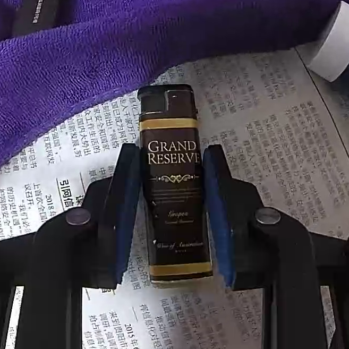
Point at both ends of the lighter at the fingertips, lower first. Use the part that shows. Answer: (182, 282) and (165, 84)
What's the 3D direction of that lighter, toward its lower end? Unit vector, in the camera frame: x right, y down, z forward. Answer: (0.08, 0.99, -0.14)
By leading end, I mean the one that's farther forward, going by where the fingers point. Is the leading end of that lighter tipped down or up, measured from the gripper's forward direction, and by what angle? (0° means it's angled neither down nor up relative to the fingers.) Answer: Up by 49°.
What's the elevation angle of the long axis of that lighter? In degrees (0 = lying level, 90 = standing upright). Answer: 3°.
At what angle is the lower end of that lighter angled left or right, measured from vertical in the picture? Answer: Right by 5°.
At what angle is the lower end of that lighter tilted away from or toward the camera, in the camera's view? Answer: Toward the camera by 7°.
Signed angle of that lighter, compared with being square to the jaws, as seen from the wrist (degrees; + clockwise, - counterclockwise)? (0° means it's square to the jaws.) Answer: -6
